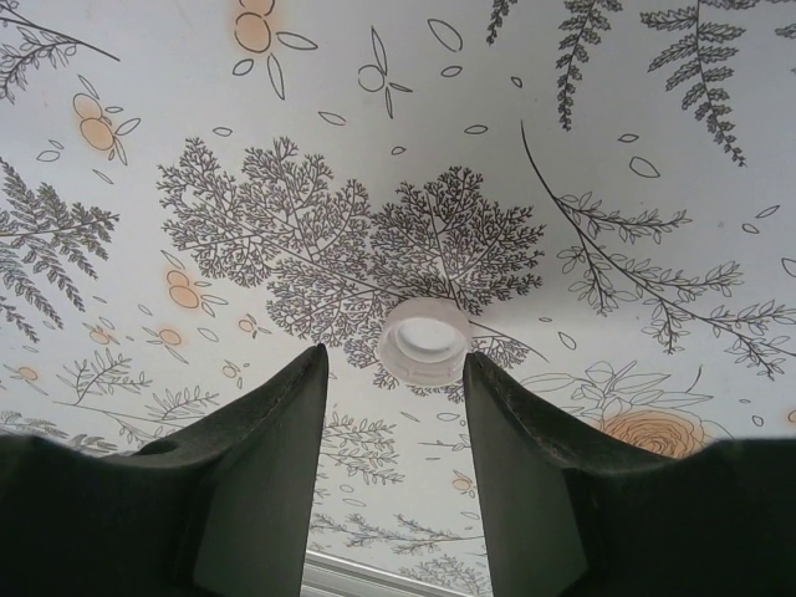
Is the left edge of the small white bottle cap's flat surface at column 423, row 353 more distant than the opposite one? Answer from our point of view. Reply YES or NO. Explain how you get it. Normal (right, down, forward): [-0.17, 0.48, -0.86]
Result: YES
